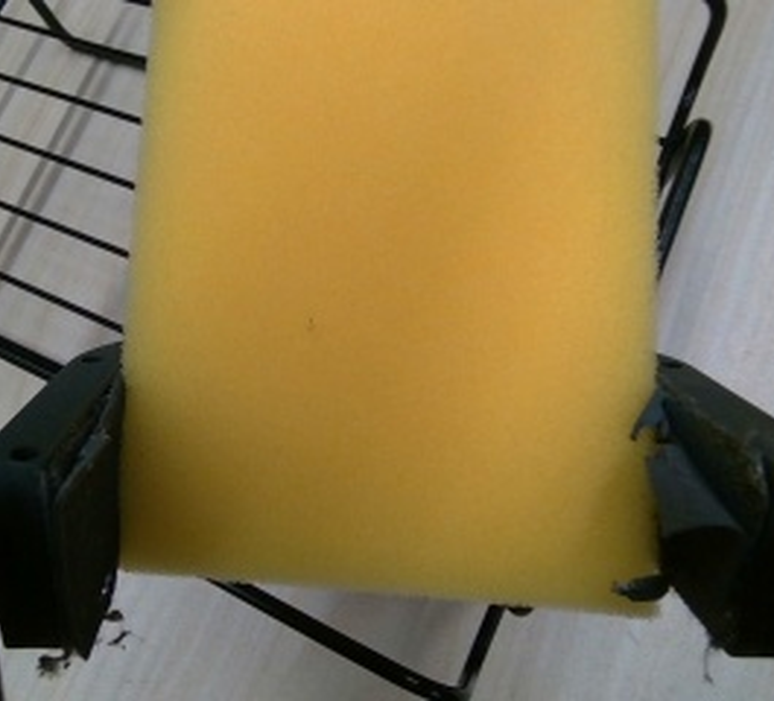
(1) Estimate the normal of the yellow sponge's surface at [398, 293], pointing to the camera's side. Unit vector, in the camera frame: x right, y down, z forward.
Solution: x=0.07, y=-0.04, z=-1.00
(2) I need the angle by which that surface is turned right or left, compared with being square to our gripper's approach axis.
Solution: 3 degrees left
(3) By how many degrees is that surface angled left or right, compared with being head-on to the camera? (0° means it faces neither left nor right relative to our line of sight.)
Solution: 5 degrees right
